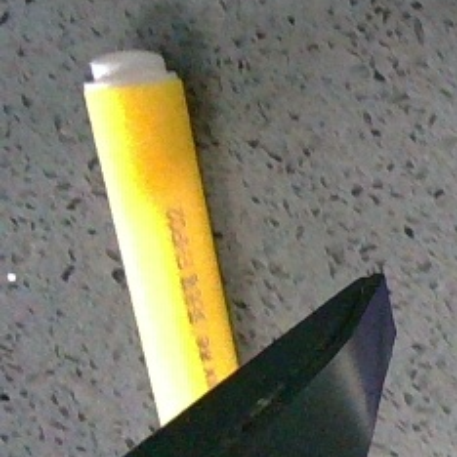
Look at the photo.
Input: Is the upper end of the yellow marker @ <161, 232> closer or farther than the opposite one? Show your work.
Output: Ends: upper <121, 51>; lower <202, 411>
Axis, lower to upper (right, down, forward): [-0.20, -0.96, -0.20]
Result: closer
